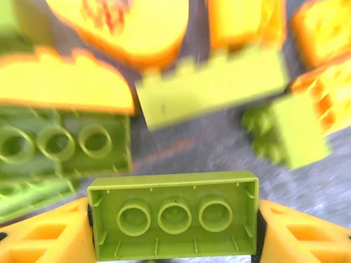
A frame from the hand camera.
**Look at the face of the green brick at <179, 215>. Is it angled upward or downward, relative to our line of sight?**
down

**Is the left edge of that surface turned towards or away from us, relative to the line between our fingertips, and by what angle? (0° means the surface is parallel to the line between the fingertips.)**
3 degrees towards

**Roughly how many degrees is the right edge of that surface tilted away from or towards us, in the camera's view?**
4 degrees away

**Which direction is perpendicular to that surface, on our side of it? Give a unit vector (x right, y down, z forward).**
(0.05, 0.09, -1.00)

